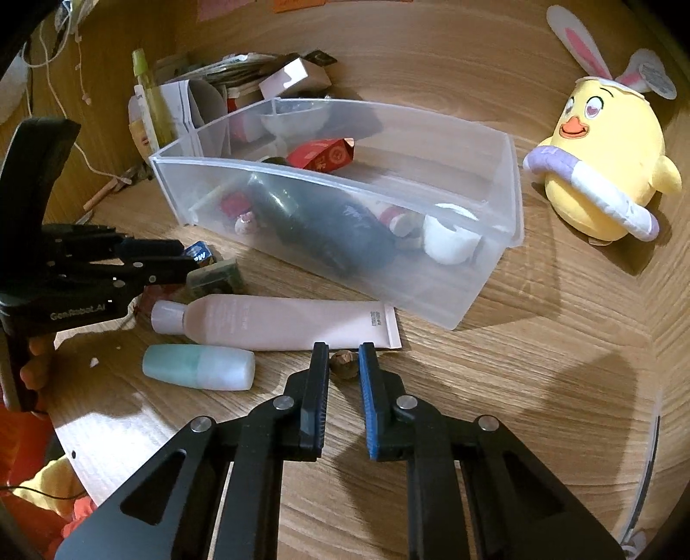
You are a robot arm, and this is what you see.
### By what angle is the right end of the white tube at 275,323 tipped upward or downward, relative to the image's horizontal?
2° downward.

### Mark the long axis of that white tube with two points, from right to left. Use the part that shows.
401,324 and 151,316

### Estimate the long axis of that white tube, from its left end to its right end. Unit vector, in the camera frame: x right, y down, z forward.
(1.00, 0.02, 0.05)

